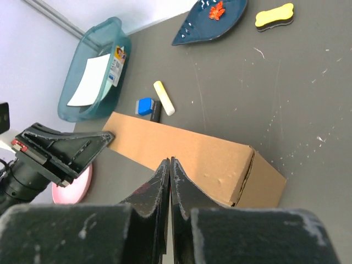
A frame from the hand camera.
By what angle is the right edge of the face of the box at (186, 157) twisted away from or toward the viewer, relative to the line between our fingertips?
Toward by 35 degrees
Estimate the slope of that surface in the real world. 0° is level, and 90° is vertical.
2 degrees
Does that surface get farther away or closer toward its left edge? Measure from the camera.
Farther away
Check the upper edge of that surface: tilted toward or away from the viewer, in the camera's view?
Away
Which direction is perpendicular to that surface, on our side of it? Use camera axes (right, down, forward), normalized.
(-0.57, -0.34, -0.75)
